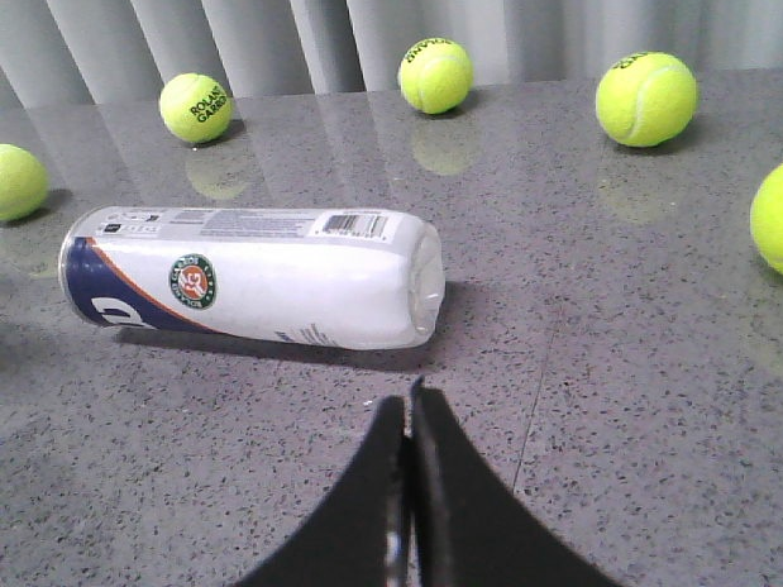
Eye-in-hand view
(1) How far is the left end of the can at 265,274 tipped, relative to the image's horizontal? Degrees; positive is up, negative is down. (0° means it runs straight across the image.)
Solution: 4
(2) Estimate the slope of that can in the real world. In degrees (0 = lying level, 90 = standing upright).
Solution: 0 degrees
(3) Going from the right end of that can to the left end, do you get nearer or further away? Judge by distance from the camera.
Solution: further away
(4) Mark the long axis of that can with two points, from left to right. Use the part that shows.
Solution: 59,261 and 444,285
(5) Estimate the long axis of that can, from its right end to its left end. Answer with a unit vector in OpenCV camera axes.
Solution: (-0.92, -0.07, 0.39)
